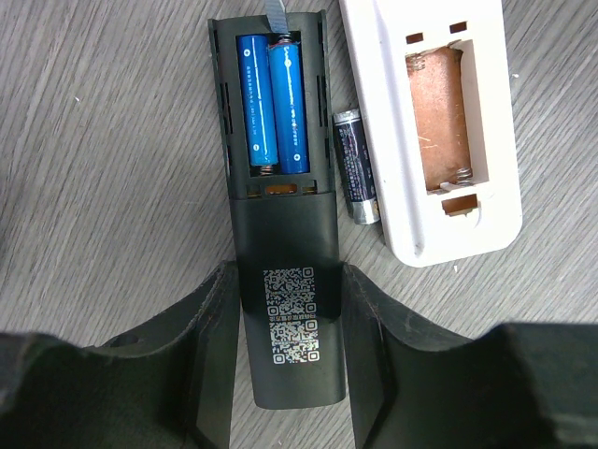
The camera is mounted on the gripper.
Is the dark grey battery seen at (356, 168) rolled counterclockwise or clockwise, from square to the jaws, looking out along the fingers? CCW
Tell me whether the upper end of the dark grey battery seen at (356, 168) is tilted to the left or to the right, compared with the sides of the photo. left
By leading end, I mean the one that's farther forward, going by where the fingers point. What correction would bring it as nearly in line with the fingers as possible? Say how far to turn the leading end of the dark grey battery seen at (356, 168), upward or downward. turn it 51° down
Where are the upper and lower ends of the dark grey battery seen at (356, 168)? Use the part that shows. (345, 111) and (367, 224)
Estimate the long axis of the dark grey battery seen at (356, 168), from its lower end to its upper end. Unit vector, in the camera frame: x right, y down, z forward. (-0.23, -0.95, -0.19)
